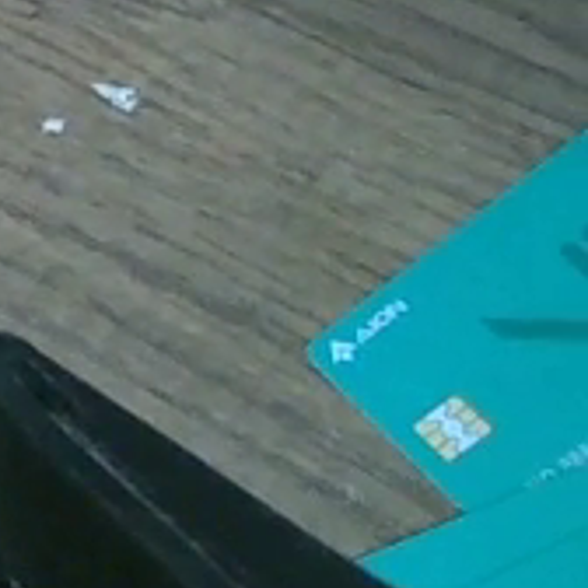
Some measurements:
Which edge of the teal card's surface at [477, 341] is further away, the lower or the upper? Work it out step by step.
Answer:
Normal (right, down, forward): [-0.01, -0.17, -0.99]
Result: The upper edge
